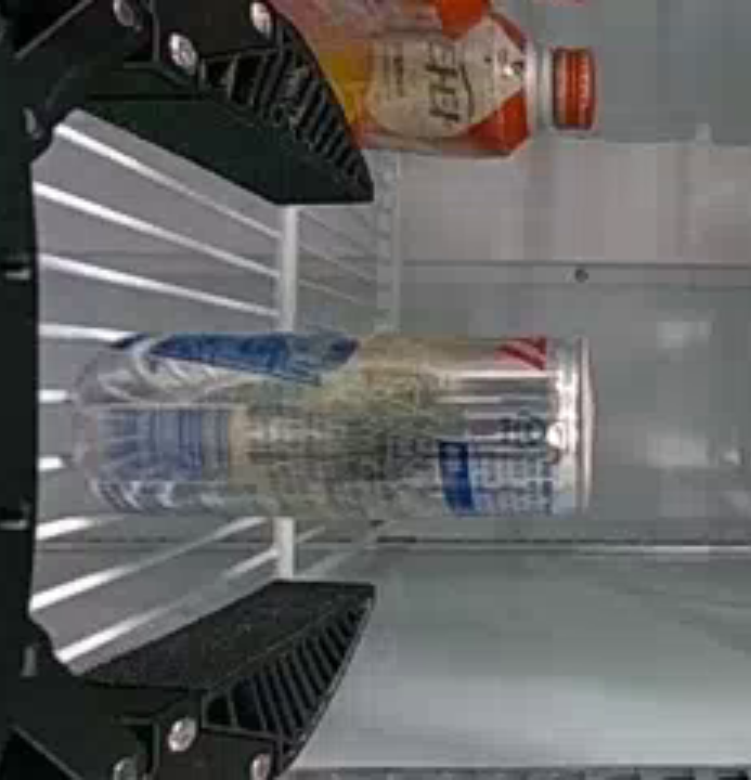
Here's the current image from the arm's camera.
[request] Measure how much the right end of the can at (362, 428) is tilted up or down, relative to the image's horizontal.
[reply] up by 1°
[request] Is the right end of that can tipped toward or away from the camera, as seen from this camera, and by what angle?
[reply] toward the camera by 20°
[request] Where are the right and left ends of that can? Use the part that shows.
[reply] (590, 425) and (75, 432)
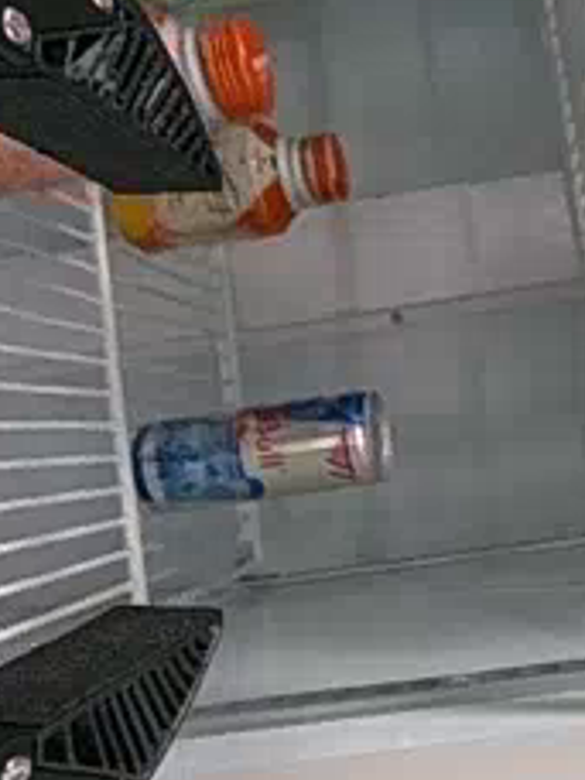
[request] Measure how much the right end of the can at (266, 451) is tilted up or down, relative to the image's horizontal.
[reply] up by 9°
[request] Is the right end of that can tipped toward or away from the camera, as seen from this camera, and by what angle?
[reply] toward the camera by 22°
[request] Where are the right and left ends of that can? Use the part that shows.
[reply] (387, 433) and (134, 471)
